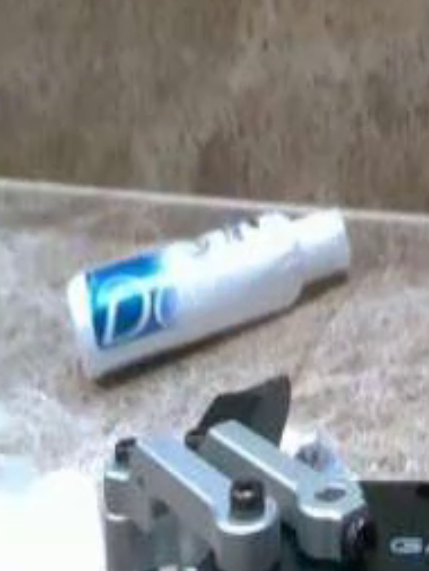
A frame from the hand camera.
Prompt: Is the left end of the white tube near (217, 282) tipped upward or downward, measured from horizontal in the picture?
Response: Downward

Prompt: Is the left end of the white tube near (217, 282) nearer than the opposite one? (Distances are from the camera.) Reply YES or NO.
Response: YES

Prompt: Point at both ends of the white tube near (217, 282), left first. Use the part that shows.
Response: (73, 333) and (346, 236)

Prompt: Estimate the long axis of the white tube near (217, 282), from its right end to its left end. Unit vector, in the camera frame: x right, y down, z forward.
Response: x=-0.95, y=0.25, z=-0.16

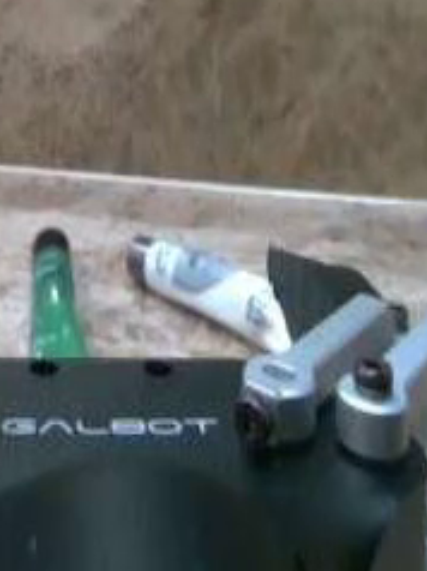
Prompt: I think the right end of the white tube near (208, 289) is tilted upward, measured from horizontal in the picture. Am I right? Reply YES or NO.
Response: NO

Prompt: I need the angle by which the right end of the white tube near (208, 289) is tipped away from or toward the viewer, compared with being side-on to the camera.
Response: Toward the viewer by 29 deg

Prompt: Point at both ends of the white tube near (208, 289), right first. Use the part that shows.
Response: (292, 332) and (129, 249)

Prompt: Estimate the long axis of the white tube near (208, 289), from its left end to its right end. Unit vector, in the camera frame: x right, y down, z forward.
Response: x=0.83, y=0.29, z=-0.48

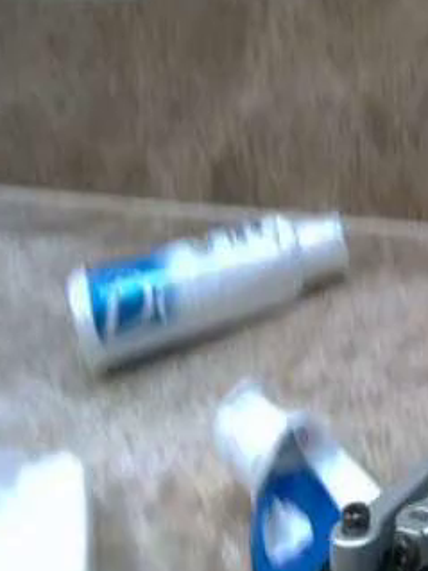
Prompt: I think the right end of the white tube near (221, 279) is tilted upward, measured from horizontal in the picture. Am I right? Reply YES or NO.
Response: YES

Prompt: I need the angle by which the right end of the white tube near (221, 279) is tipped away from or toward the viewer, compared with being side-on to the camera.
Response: Away from the viewer by 9 deg

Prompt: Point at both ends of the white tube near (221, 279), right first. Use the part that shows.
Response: (343, 233) and (76, 333)

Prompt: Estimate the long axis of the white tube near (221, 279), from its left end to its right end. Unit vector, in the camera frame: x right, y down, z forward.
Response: x=0.95, y=-0.29, z=0.14

